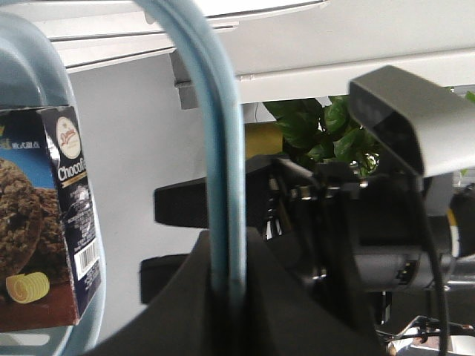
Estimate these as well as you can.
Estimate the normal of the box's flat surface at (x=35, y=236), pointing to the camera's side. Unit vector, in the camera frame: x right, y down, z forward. x=0.09, y=0.20, z=-0.98
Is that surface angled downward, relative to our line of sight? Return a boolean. True
